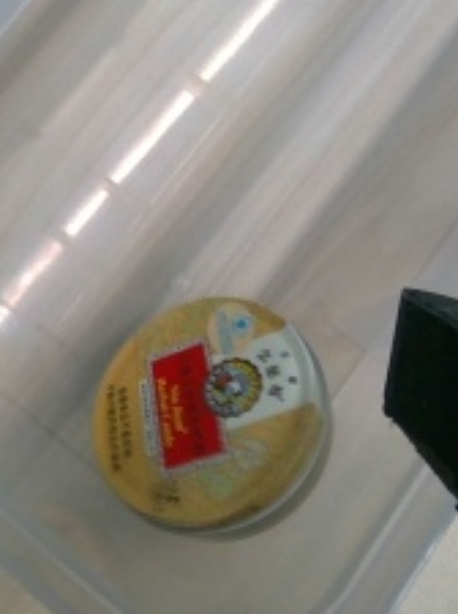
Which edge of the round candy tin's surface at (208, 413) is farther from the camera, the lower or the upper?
the upper edge

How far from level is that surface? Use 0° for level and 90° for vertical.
21°

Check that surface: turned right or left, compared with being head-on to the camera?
left

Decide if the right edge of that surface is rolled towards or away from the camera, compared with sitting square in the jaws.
towards the camera

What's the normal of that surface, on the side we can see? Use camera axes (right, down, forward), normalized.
(-0.21, -0.35, -0.91)

